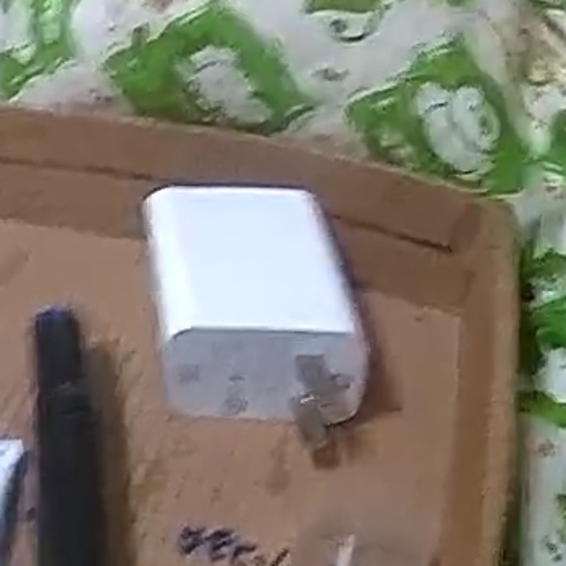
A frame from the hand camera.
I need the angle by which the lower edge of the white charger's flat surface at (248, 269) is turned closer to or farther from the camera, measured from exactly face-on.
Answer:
53 deg closer
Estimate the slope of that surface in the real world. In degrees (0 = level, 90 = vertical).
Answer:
1 deg
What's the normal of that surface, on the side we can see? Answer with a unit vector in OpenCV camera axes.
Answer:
(0.05, -0.79, -0.61)
